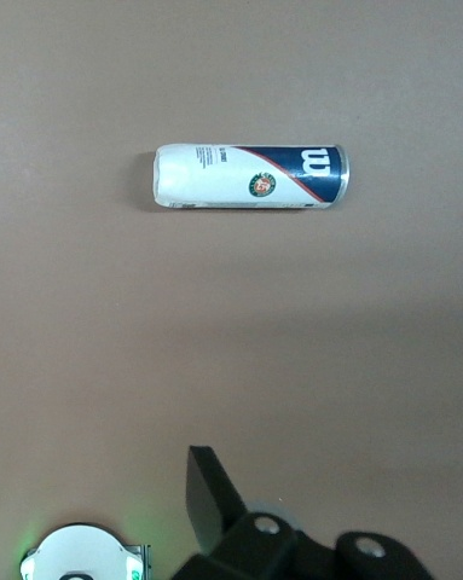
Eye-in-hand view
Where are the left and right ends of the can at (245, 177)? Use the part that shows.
(153, 176) and (348, 179)
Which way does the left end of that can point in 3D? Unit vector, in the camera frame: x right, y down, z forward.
[-0.97, -0.03, -0.26]
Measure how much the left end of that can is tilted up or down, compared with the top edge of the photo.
1° up
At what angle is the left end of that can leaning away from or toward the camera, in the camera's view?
16° toward
